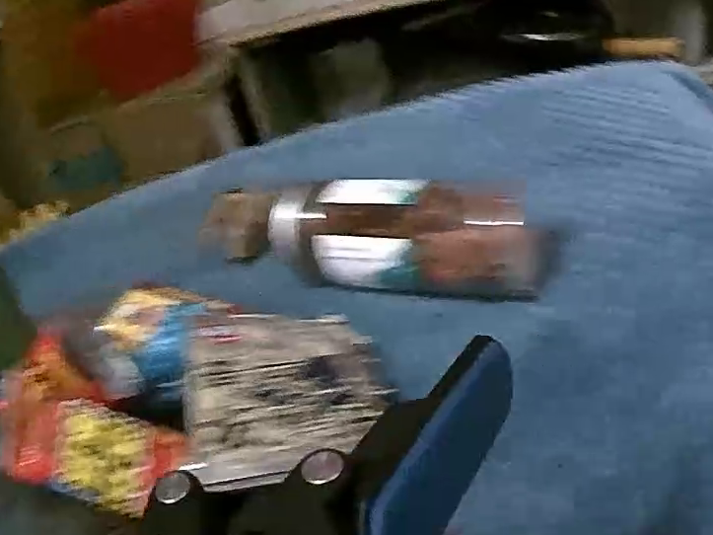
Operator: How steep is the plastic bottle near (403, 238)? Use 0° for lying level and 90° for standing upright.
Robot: 5°.
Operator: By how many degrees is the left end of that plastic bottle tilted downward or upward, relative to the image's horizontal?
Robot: 5° up.
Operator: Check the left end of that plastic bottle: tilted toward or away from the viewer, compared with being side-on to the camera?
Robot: Away.
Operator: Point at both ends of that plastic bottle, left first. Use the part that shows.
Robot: (267, 225) and (542, 249)
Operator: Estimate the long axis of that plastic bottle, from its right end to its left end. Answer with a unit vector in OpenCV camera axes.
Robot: x=-0.86, y=-0.08, z=0.50
